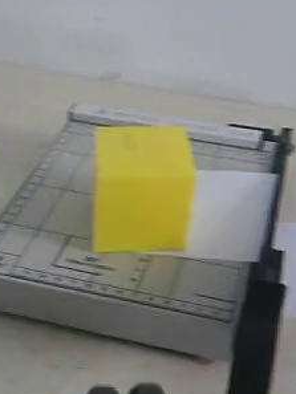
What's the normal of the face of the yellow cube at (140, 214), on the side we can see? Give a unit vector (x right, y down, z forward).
(0.08, 0.58, -0.81)
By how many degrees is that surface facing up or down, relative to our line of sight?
Down by 37 degrees.
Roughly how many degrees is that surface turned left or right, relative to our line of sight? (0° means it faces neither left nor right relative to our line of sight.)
Right by 5 degrees.
